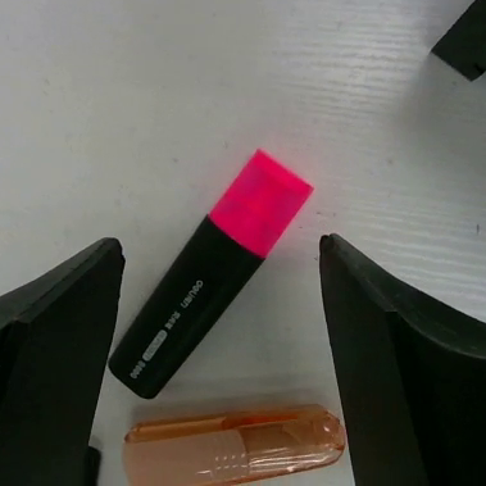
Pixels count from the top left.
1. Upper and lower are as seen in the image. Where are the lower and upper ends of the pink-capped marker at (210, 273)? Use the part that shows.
(131, 389) and (283, 166)
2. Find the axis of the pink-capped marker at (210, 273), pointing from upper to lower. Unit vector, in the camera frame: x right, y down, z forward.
[-0.55, 0.81, 0.21]
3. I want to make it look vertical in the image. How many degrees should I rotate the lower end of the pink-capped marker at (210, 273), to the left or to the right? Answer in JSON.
{"turn": "right", "degrees": 34}
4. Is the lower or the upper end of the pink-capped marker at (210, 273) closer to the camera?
Upper
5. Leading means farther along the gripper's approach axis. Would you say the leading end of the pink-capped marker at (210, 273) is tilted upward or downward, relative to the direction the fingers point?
Up
